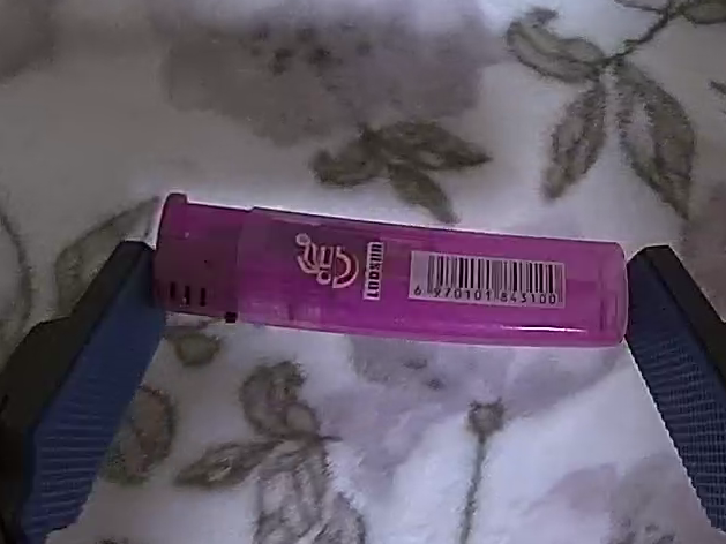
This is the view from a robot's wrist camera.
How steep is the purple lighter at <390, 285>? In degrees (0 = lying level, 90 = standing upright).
7 degrees.
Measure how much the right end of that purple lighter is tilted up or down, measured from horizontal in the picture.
Down by 5 degrees.
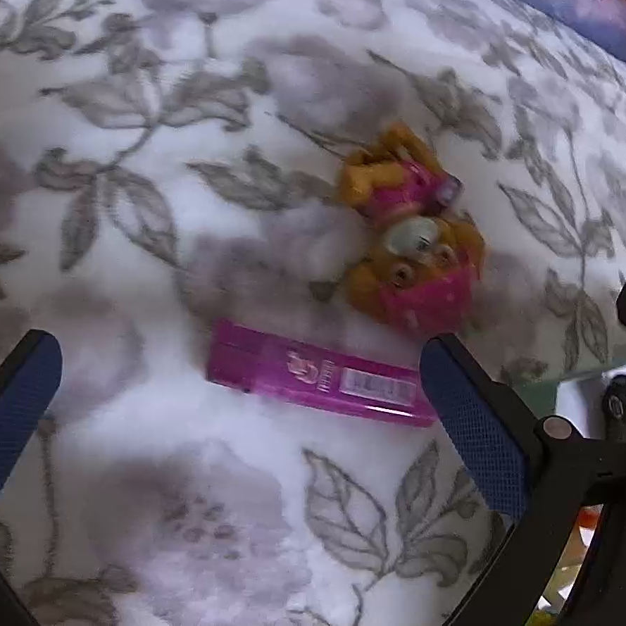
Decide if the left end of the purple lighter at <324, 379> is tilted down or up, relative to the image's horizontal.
Up.
